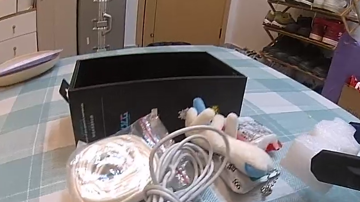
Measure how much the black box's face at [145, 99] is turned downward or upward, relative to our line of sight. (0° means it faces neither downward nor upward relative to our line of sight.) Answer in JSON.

{"direction": "down", "degrees": 21}

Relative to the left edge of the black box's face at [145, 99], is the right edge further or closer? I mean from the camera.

Further

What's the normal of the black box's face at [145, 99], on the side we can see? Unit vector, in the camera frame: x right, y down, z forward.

[0.30, 0.37, -0.88]

